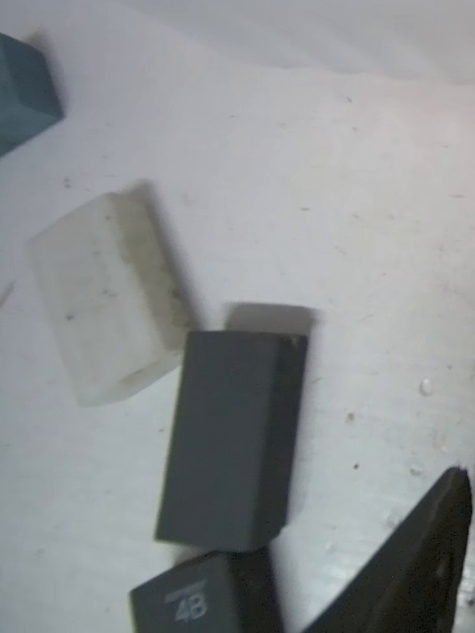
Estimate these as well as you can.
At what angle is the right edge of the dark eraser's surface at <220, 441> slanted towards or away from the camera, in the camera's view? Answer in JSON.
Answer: {"direction": "towards", "degrees": 42}
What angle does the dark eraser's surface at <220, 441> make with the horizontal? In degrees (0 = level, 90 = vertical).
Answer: 3 degrees
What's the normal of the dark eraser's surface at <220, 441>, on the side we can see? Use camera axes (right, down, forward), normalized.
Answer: x=-0.66, y=-0.03, z=-0.75
